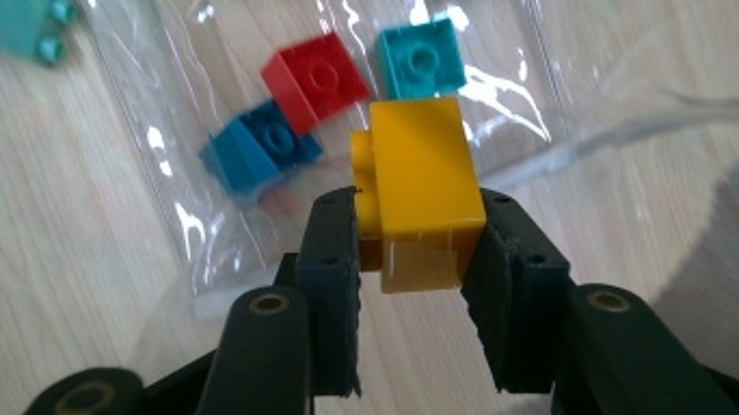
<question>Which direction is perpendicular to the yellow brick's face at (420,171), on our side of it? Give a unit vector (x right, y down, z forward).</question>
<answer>x=0.00, y=-0.46, z=-0.89</answer>
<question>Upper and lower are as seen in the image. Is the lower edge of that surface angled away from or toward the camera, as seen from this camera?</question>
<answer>toward the camera</answer>
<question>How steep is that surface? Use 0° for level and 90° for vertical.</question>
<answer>33 deg</answer>
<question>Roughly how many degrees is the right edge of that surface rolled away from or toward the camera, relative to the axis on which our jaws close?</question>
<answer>0 deg</answer>
